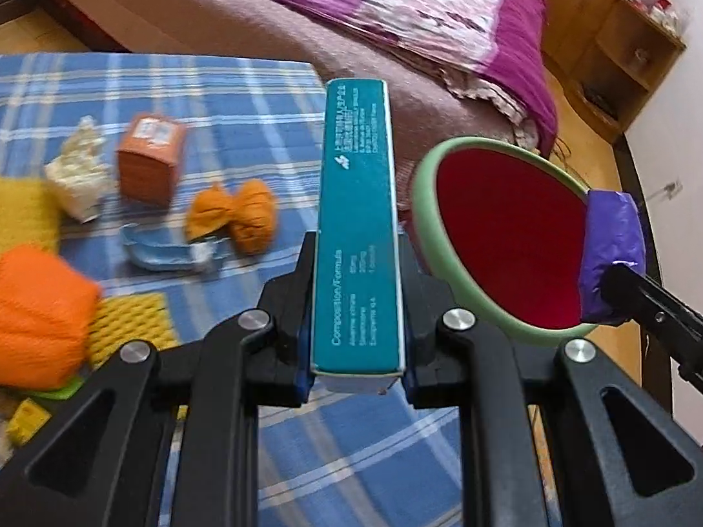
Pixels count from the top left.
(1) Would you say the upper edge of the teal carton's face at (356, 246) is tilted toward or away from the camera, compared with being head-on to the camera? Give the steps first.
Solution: Normal (right, down, forward): (-0.06, -0.40, -0.92)
Result: Away.
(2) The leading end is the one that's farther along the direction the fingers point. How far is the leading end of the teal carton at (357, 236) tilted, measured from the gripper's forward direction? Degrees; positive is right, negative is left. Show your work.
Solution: Ends: upper (359, 79); lower (356, 392)
Axis, lower to upper (right, down, forward): (0.02, -0.92, 0.40)
Fingers: (0.01, -0.54, 0.84)
Result: 0
